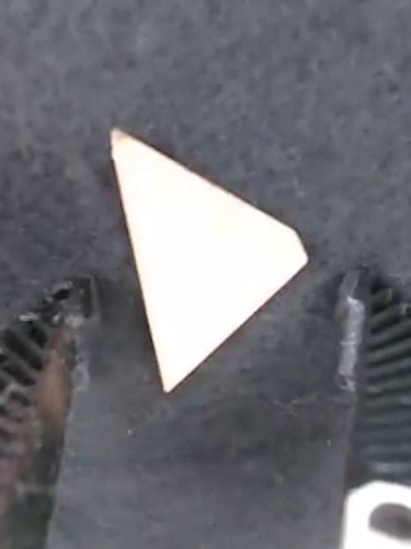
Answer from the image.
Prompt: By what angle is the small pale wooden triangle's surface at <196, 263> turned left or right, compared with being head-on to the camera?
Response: Right by 3°

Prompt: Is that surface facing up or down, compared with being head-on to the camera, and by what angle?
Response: Down by 33°

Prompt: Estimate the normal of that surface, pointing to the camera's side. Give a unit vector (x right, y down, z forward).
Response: (0.06, 0.55, -0.83)

